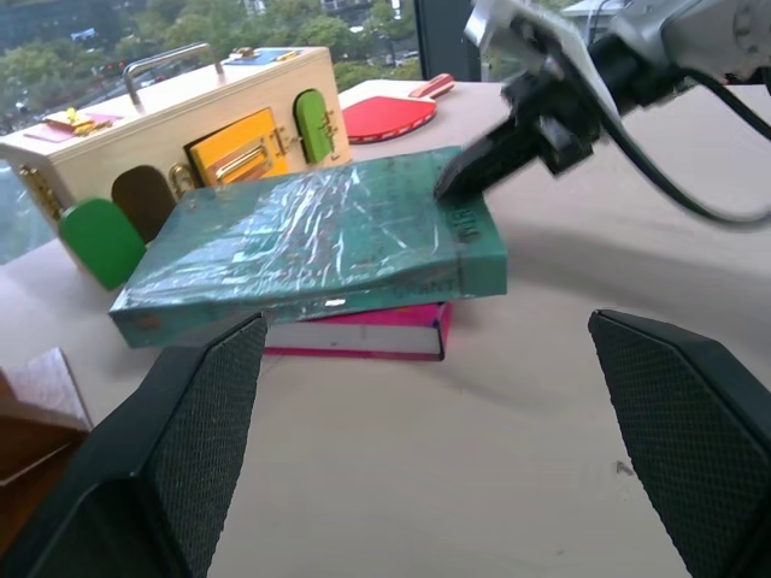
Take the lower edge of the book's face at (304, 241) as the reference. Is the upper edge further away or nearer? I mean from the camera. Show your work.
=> Normal (right, down, forward): (-0.15, -0.77, -0.62)
Result: further away
